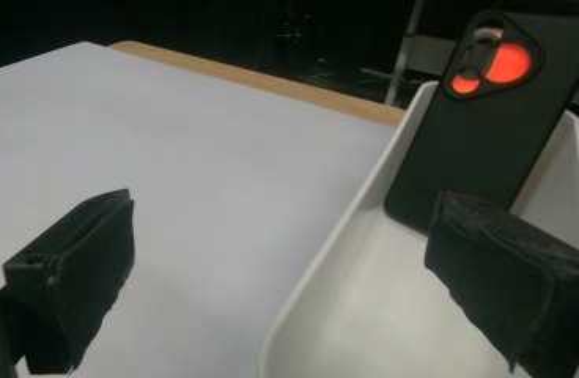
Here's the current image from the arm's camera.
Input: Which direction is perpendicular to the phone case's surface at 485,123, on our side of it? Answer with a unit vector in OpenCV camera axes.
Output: x=-0.45, y=-0.03, z=-0.89
